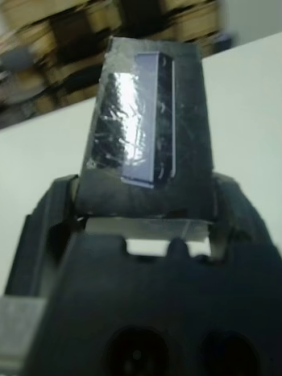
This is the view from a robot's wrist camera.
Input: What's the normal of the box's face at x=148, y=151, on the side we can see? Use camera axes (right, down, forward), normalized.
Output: (-0.07, -0.46, -0.88)
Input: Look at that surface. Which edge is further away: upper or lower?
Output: Upper.
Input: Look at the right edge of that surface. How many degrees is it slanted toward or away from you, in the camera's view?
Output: 3 deg toward.
